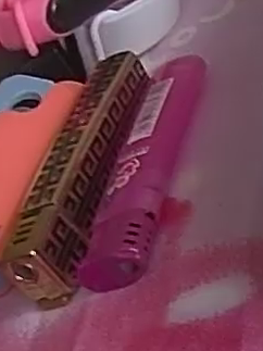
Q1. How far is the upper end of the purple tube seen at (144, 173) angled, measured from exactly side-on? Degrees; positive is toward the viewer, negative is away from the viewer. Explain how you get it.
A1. Ends: upper (191, 54); lower (107, 295)
Axis, lower to upper (right, down, forward): [0.24, -0.70, 0.67]
Result: -44

